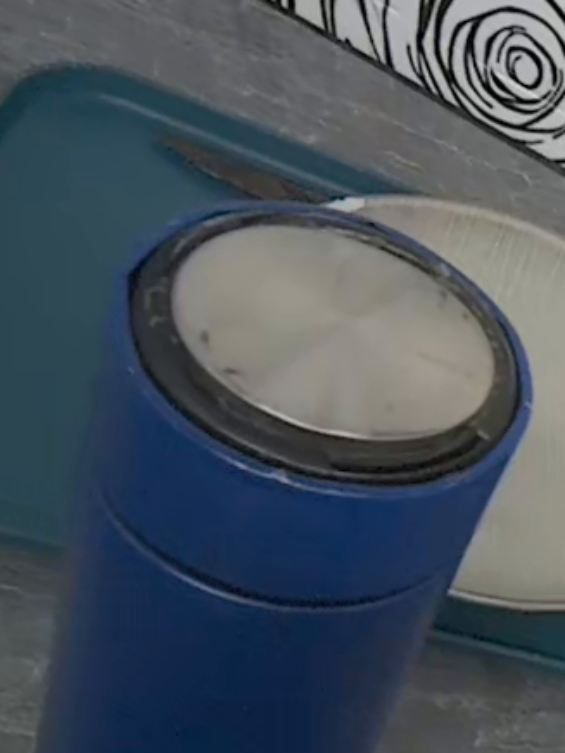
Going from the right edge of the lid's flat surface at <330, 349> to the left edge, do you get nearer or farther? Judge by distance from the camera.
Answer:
nearer
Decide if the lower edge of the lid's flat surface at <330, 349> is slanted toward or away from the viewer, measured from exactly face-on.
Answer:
toward the viewer
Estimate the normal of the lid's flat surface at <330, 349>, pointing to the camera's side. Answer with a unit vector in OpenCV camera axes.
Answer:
[0.22, -0.65, -0.73]
